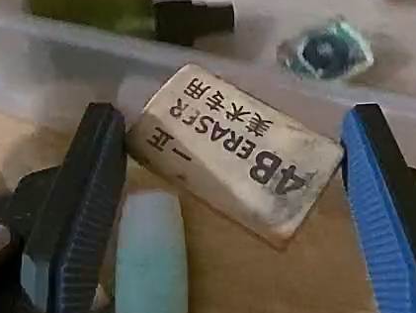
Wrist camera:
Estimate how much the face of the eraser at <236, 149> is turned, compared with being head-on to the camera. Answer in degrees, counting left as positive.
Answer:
1
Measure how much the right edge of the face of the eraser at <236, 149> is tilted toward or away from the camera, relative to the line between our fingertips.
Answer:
toward by 2 deg
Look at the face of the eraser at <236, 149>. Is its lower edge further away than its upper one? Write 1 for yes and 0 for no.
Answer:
0
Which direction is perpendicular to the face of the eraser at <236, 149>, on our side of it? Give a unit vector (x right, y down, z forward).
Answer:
[-0.05, -0.41, -0.91]
